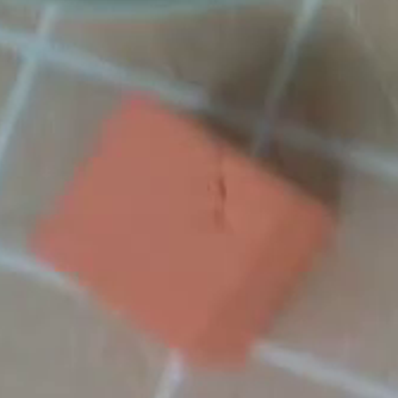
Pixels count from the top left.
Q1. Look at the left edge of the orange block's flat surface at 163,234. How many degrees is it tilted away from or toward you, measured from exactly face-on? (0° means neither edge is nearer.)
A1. 17 degrees away from me

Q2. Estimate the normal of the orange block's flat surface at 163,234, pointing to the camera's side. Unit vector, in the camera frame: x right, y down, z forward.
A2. x=-0.28, y=-0.12, z=-0.95

